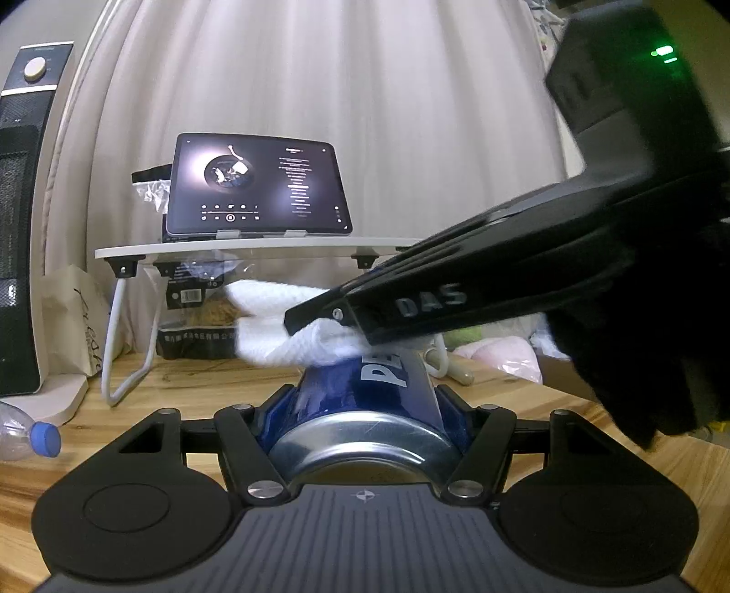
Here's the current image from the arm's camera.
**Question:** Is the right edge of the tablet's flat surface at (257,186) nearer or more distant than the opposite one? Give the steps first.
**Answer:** Normal (right, down, forward): [0.43, -0.37, -0.82]
Result: More distant

